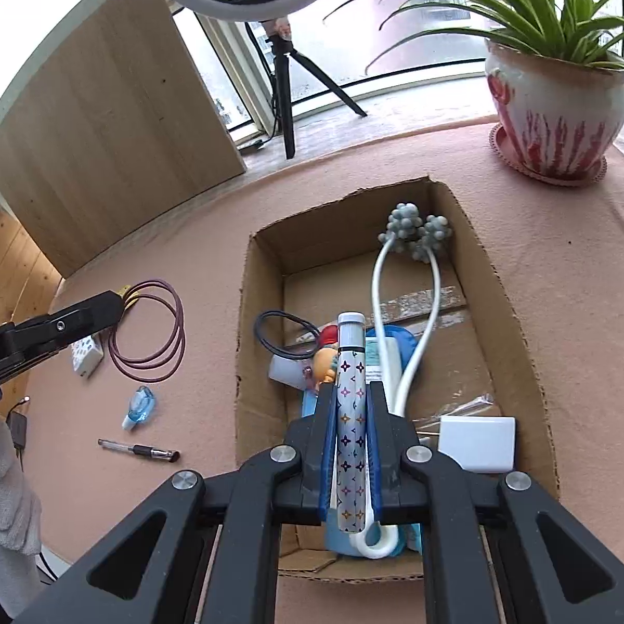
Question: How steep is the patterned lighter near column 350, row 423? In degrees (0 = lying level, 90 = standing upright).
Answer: 14 deg.

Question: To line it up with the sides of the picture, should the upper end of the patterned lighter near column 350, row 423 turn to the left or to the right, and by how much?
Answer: 0 deg.

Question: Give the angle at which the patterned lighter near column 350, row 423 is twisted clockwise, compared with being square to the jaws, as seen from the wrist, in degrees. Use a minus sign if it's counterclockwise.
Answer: -1

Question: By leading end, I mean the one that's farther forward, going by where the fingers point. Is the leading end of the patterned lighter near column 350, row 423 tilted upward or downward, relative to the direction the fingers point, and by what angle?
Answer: 59 deg up.

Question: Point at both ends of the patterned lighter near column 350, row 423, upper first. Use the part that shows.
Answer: column 349, row 312 and column 351, row 532

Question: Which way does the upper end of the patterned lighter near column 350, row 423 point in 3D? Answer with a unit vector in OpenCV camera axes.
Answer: x=0.02, y=-0.96, z=0.27

